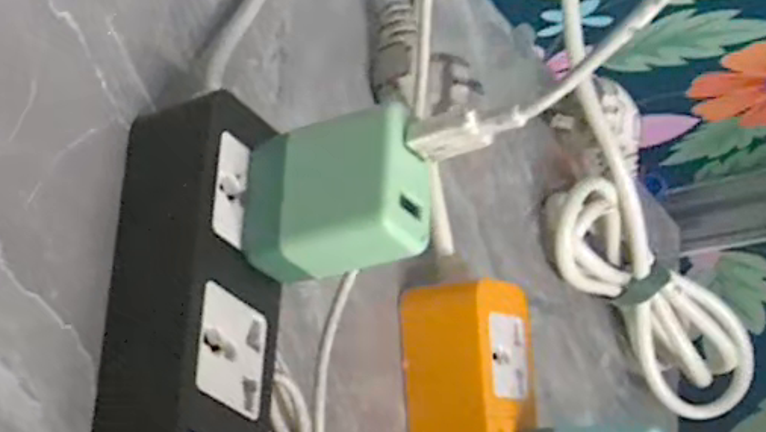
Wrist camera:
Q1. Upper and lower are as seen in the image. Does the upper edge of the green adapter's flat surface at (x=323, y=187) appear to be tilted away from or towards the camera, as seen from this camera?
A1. away from the camera

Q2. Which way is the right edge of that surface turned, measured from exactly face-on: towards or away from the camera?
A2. towards the camera

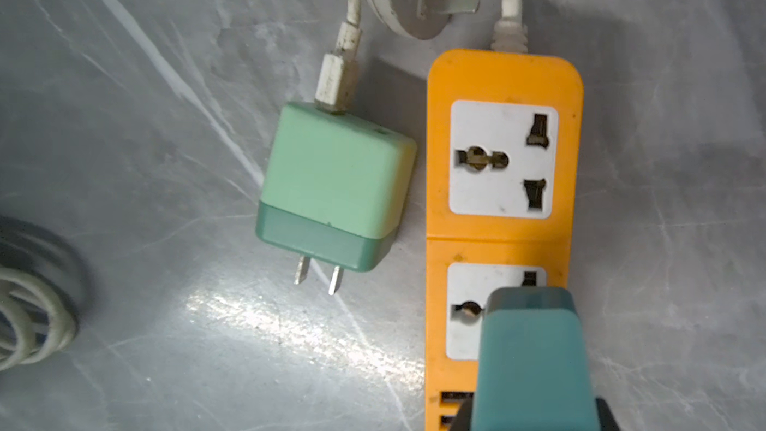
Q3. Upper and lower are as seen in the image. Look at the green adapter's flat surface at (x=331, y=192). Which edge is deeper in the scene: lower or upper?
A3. the lower edge

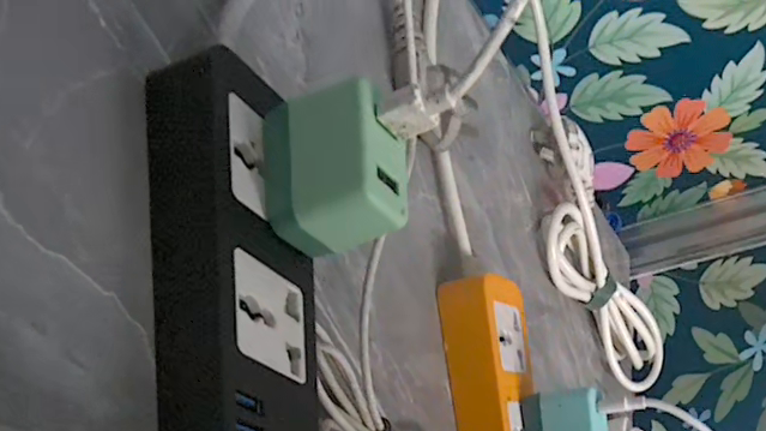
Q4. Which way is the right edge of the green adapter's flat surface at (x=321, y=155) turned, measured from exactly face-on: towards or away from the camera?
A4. towards the camera

